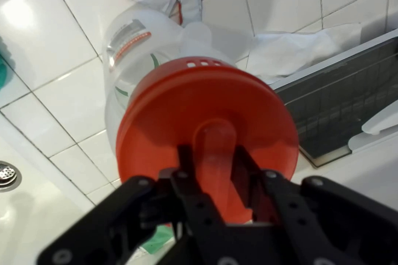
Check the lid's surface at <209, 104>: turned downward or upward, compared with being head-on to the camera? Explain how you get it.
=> Normal (right, down, forward): (0.20, 0.41, -0.89)
Result: downward
